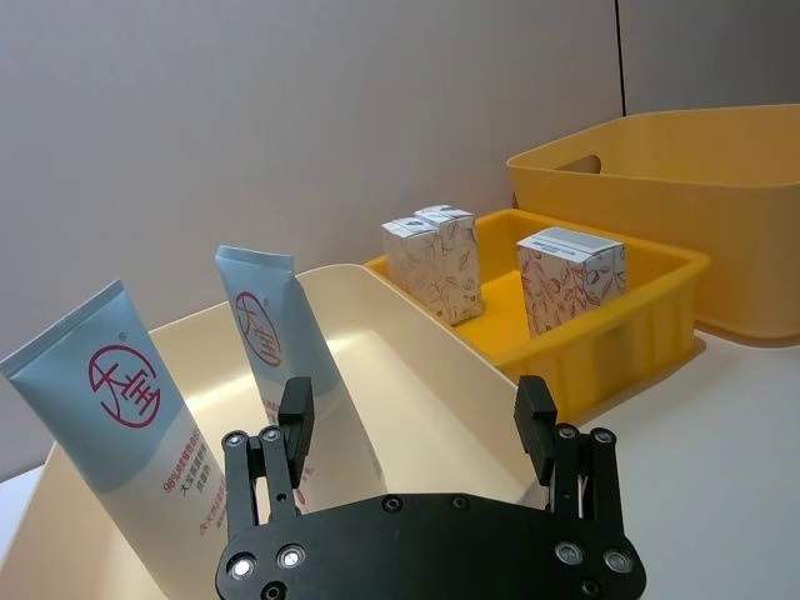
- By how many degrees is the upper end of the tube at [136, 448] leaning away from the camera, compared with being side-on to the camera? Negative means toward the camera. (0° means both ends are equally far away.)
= -19
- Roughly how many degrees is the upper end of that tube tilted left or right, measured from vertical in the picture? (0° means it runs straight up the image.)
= Left by 30 degrees
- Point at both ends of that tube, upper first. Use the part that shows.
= [54, 304] and [218, 590]
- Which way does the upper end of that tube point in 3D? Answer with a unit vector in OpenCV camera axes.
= (-0.34, -0.91, -0.25)
